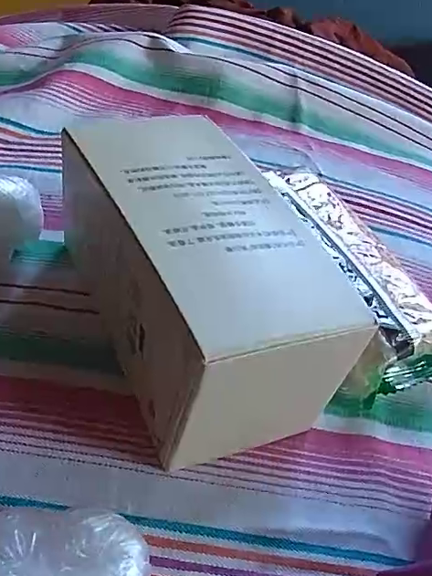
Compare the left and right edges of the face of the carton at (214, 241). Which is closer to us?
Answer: left
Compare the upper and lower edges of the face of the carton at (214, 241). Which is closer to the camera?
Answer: lower
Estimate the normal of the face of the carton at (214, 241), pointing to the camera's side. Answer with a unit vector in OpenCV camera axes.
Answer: (0.23, -0.69, -0.69)
